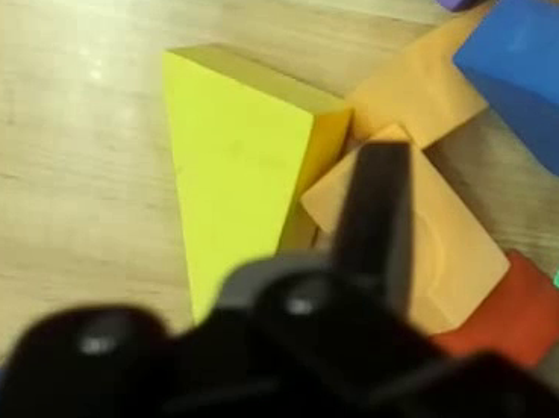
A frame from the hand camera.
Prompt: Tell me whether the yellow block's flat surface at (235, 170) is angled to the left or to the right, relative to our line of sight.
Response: left

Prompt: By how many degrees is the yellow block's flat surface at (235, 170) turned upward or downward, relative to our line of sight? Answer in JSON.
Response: {"direction": "down", "degrees": 13}

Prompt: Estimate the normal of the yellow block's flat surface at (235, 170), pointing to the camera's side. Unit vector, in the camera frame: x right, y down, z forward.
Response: (-0.45, 0.23, -0.86)

